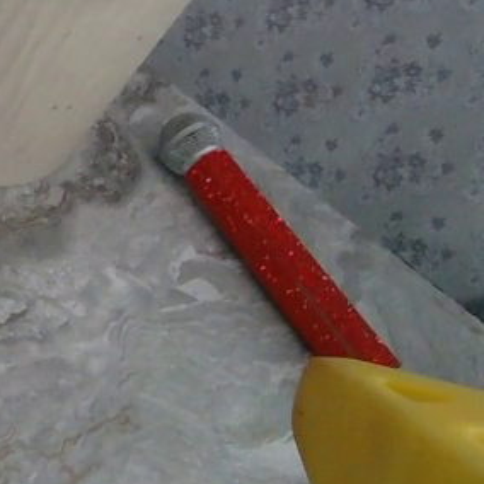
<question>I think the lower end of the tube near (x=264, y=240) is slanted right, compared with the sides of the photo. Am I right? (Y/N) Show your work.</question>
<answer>Ends: lower (x=375, y=380); upper (x=168, y=120)
Result: Y</answer>
